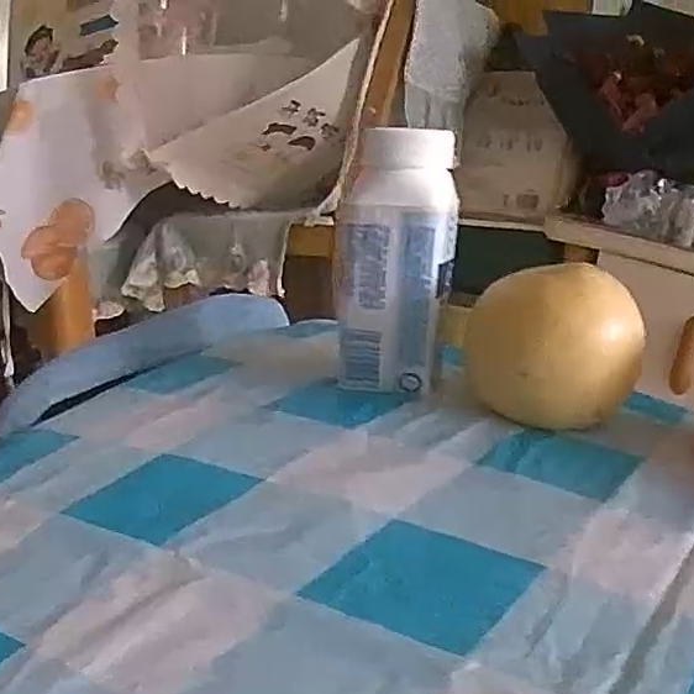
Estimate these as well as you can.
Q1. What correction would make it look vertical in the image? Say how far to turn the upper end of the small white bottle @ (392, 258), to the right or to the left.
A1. Turn it 5 degrees left.

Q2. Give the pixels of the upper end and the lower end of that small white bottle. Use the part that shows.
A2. (405, 127) and (382, 392)

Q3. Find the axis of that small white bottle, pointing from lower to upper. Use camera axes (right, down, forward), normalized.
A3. (0.02, -0.97, -0.24)

